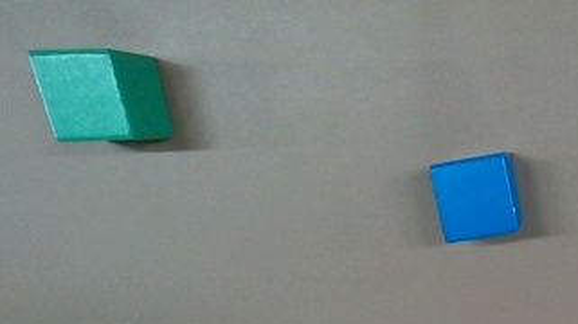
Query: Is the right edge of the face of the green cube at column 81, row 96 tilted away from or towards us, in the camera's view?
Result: Towards
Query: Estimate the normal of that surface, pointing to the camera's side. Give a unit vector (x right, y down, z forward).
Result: (-0.34, 0.05, -0.94)
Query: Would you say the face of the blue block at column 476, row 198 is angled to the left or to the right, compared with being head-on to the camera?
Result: Left
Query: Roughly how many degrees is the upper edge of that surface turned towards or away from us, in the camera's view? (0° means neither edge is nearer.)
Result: 7° towards
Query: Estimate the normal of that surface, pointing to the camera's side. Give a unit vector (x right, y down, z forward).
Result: (-0.37, 0.09, -0.93)
